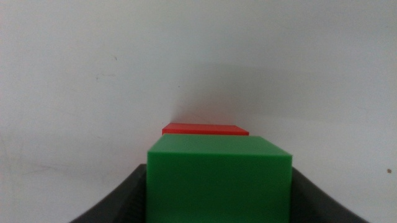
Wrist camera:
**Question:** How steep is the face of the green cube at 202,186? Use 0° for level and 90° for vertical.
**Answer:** 5°

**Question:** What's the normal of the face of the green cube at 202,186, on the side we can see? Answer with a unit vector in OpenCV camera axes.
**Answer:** [-0.01, 0.03, -1.00]

